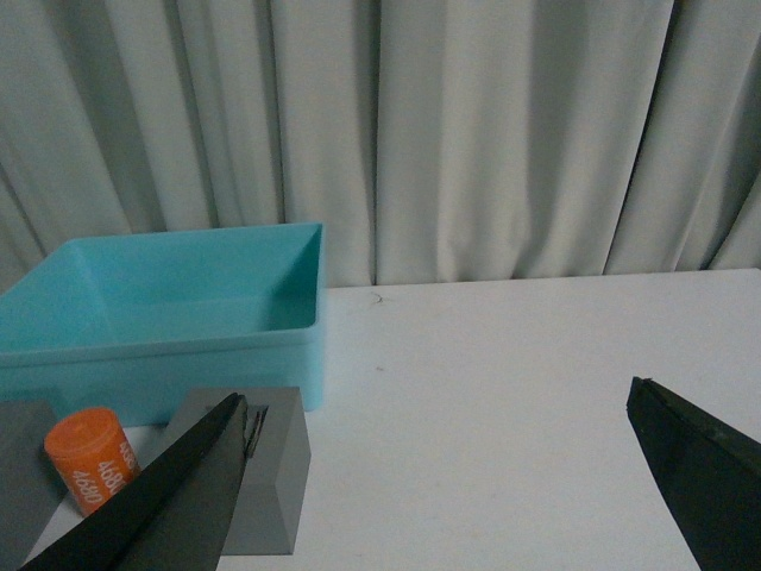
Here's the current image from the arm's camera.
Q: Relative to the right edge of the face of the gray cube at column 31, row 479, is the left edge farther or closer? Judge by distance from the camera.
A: Closer.
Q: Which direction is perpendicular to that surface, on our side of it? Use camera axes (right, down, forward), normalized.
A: [1.00, -0.03, 0.00]
